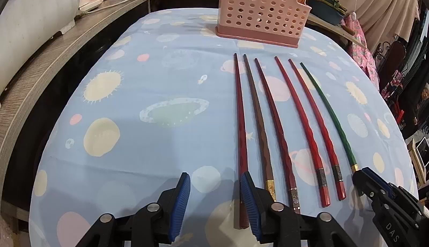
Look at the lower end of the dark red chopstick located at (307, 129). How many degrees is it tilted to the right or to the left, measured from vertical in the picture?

Right by 19°.

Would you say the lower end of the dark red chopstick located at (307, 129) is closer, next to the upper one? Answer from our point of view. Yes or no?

Yes.

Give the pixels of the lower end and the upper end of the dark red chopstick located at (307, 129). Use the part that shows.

(326, 206) and (275, 56)

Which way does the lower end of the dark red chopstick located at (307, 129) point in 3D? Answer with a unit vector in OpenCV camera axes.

x=0.01, y=0.81, z=-0.59

